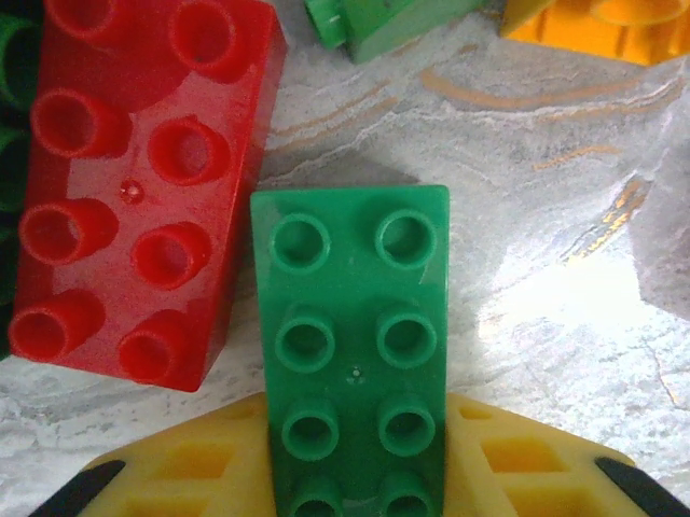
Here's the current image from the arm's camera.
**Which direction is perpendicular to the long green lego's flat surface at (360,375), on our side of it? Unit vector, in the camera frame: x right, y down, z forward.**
(0.02, 0.20, -0.98)

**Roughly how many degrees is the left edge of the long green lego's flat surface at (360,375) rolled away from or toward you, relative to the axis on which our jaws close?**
3° toward

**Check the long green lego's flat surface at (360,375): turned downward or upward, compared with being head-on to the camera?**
Down

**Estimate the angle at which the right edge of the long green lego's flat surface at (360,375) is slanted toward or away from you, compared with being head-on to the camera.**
4° away

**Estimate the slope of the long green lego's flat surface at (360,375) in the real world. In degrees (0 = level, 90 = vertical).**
1°

